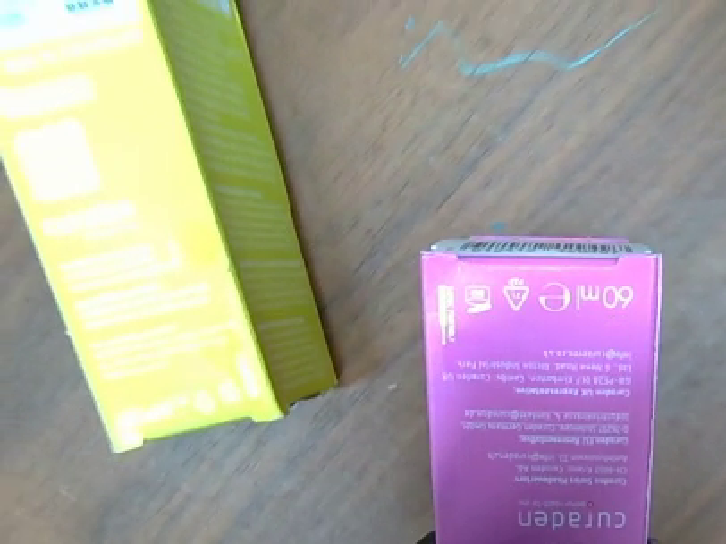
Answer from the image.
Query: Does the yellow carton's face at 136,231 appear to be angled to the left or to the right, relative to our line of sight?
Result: Left.
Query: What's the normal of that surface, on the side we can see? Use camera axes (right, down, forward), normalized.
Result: x=-0.26, y=0.01, z=-0.97
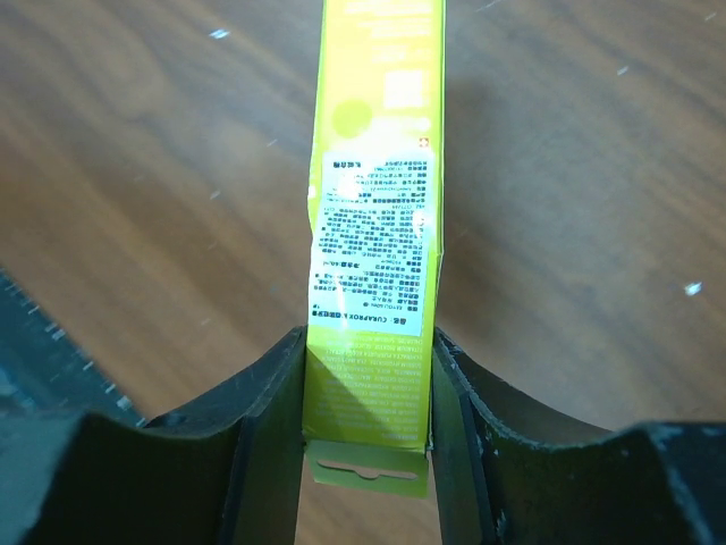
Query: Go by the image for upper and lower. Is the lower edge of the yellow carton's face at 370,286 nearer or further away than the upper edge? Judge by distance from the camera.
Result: Nearer.
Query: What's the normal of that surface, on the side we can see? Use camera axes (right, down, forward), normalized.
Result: x=-0.18, y=-0.19, z=-0.96
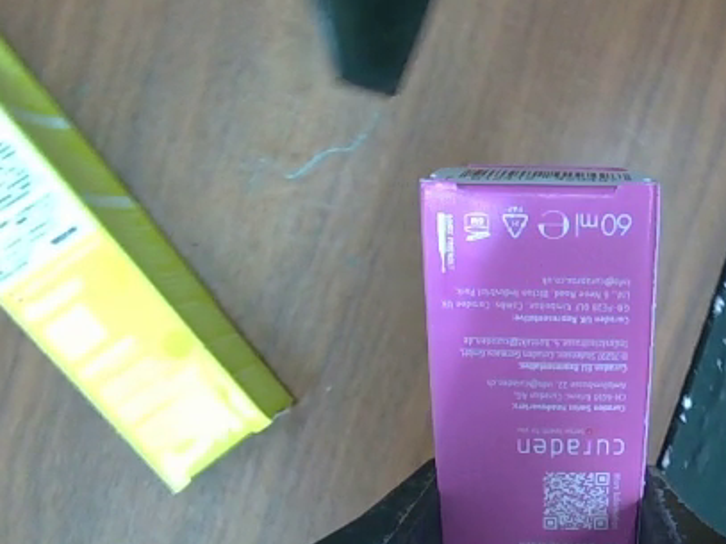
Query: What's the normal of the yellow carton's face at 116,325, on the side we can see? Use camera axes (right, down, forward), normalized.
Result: x=-0.08, y=-0.03, z=-1.00
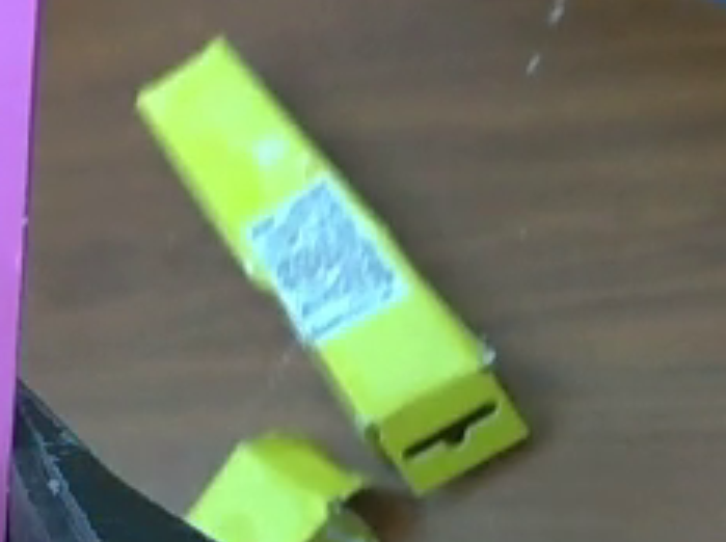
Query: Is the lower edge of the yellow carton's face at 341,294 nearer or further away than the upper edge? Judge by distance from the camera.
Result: Nearer.
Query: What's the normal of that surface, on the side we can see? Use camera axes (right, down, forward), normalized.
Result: x=-0.28, y=-0.42, z=-0.86
